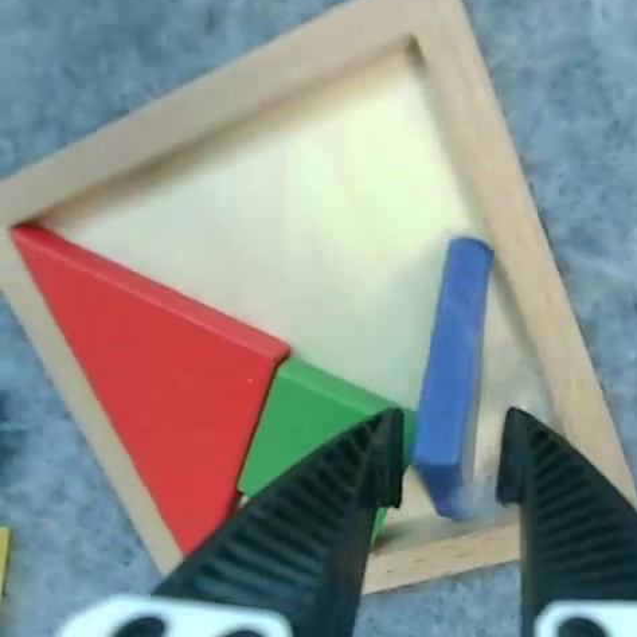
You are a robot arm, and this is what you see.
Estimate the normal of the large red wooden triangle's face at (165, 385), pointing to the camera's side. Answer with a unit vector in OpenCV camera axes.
x=-0.38, y=0.26, z=-0.89
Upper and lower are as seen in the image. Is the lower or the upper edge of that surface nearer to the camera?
The upper edge.
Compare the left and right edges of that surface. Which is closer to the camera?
The right edge.
